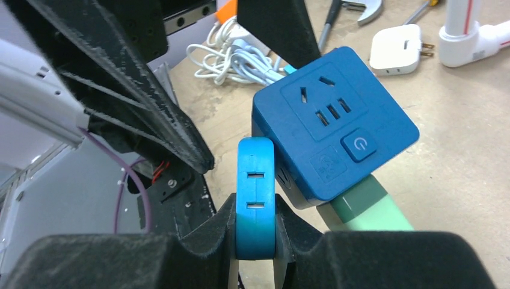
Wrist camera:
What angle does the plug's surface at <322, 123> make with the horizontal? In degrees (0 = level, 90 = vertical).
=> 31 degrees.
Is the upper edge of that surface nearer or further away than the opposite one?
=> Further away.
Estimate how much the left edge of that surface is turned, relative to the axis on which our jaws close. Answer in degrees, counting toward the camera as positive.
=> 0
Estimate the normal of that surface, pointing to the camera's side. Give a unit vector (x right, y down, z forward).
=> x=-0.01, y=-0.31, z=-0.95
